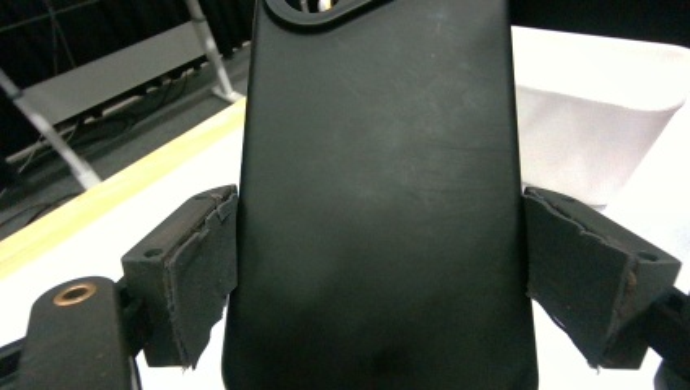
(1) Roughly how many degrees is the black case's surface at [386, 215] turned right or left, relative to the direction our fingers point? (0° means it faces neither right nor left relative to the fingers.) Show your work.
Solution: Normal (right, down, forward): x=-0.08, y=-0.17, z=-0.98
Fingers: x=0.00, y=-0.30, z=0.95
Result: 5 deg left.
